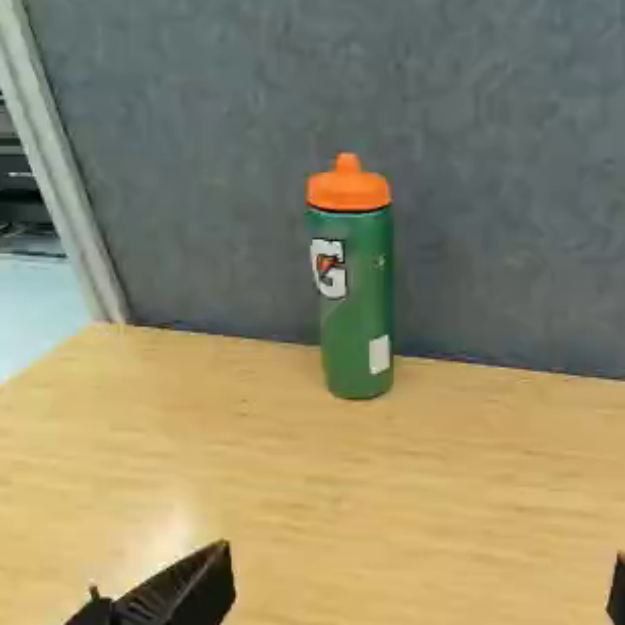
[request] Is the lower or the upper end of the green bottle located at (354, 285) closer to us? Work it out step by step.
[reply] Ends: lower (361, 398); upper (346, 153)
Axis, upper to lower (right, down, forward): x=0.08, y=0.92, z=0.38
Result: upper
